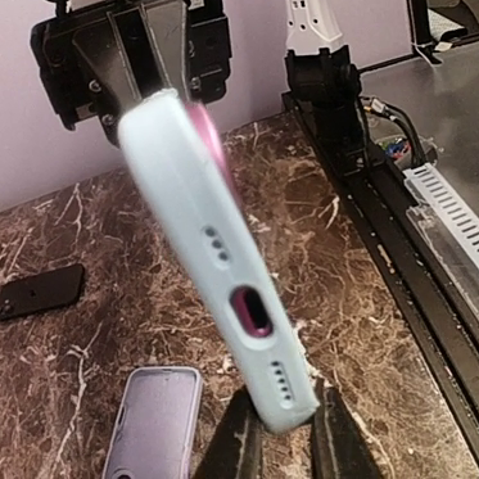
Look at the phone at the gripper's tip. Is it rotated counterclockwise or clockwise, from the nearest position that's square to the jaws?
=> counterclockwise
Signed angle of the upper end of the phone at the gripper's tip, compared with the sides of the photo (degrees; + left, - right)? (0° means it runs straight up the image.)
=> 24
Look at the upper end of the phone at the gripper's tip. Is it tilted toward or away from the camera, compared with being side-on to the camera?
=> toward
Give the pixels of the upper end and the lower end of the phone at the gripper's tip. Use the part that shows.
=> (152, 94) and (301, 425)
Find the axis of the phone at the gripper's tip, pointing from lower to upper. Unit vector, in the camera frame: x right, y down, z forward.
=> x=-0.37, y=-0.87, z=-0.32
